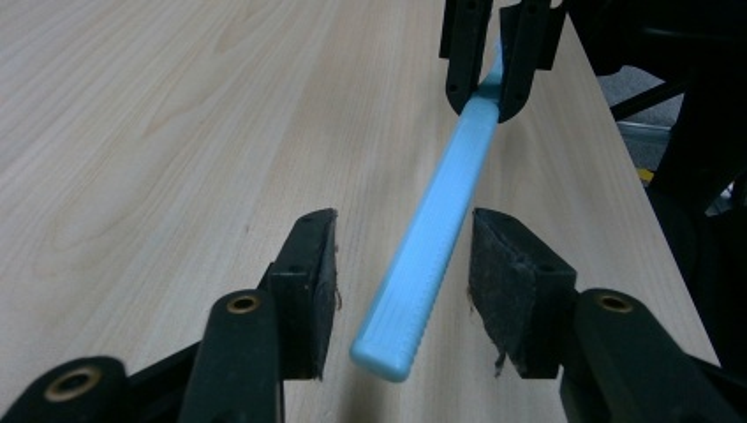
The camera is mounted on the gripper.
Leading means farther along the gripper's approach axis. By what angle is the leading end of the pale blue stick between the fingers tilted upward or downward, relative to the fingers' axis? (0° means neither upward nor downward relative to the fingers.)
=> 29 deg up
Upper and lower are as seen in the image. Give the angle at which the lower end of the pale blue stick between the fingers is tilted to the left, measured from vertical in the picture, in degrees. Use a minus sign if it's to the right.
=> 22
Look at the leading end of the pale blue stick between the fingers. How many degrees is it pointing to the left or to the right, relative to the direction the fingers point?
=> 26 deg right
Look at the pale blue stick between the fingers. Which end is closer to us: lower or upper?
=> lower
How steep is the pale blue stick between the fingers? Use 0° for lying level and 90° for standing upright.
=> 4 deg
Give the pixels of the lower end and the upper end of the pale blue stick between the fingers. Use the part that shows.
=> [375, 372] and [507, 54]
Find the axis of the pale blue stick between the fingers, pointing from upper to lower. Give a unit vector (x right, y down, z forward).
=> (-0.39, 0.67, -0.64)
